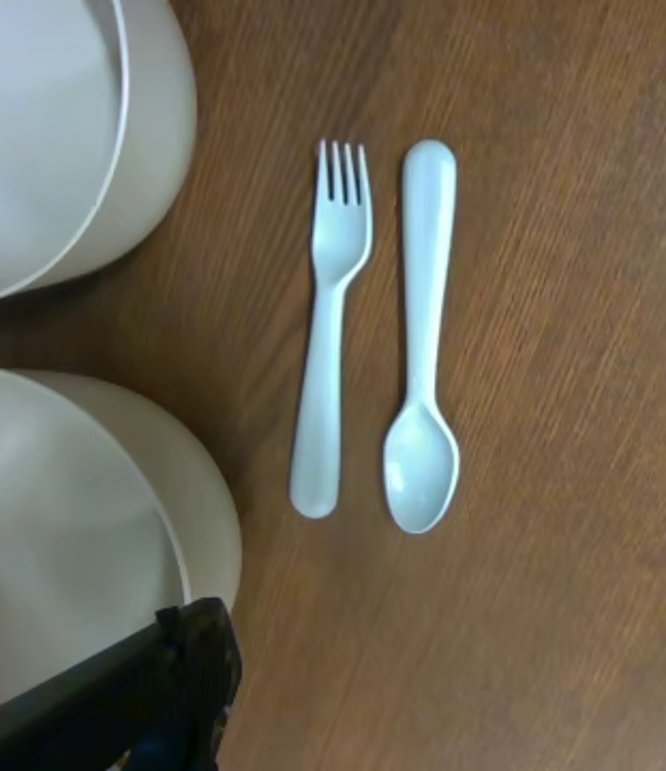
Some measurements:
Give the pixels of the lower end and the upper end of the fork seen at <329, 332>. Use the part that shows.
<306, 517> and <353, 145>
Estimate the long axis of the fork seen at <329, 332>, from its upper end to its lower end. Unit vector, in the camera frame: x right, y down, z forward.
(-0.12, 0.97, 0.21)
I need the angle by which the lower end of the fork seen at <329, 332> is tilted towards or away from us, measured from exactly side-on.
Away by 9 deg
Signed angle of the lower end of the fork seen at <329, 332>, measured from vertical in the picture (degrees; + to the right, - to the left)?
-7
